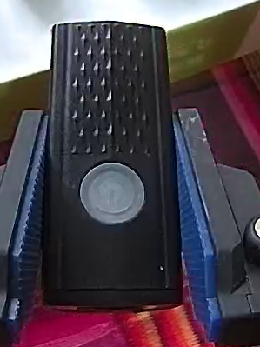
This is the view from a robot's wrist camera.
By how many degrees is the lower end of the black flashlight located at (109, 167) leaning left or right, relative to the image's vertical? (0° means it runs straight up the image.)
1° left
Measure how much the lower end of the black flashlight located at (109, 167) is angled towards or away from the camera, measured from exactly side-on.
17° towards the camera
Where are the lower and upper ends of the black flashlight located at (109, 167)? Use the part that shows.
(106, 311) and (111, 22)
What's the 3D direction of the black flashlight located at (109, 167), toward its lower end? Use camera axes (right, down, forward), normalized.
x=0.00, y=0.97, z=-0.25
